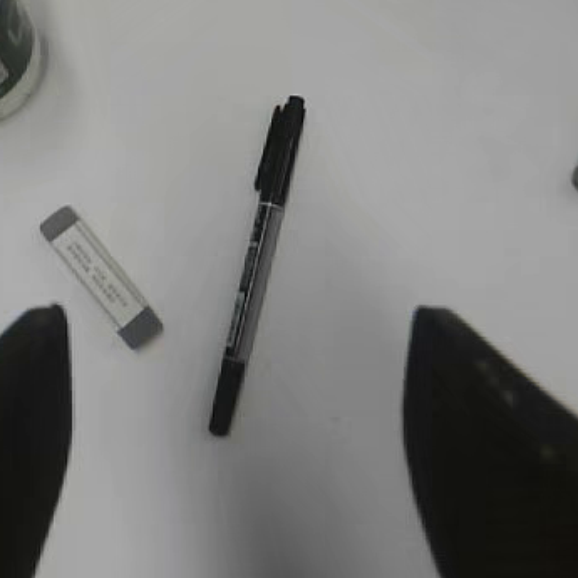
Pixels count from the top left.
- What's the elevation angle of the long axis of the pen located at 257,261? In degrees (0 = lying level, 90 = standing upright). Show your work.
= Ends: upper 293,96; lower 219,435
Axis, lower to upper (right, down, forward): (0.21, -0.97, 0.12)
Up: (0.08, -0.12, -0.99)
Result: 1 degree.
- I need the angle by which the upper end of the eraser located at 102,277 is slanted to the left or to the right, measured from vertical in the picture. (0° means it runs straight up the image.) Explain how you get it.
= Ends: upper 52,215; lower 151,339
Result: Left by 39 degrees.
